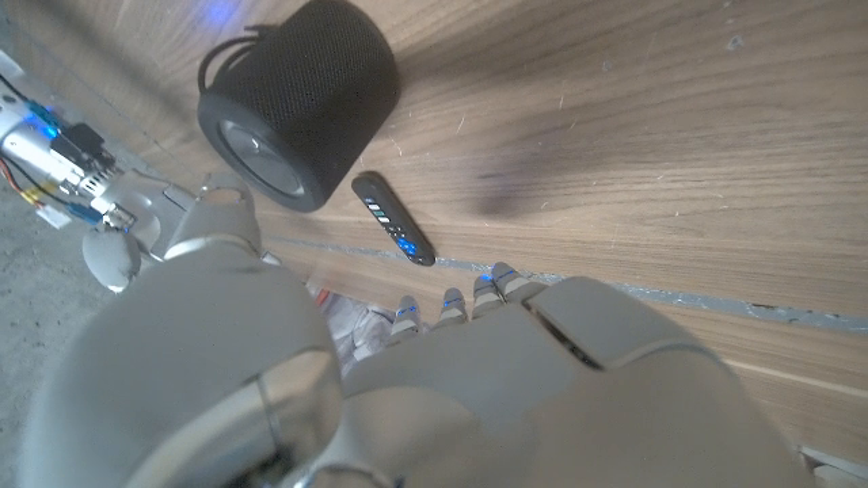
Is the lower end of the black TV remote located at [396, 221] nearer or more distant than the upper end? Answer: More distant
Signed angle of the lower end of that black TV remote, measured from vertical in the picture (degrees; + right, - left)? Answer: 37
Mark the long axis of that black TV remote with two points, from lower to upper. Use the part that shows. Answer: [430, 266] and [360, 173]
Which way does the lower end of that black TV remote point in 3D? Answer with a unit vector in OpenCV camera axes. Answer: [0.47, 0.63, 0.62]
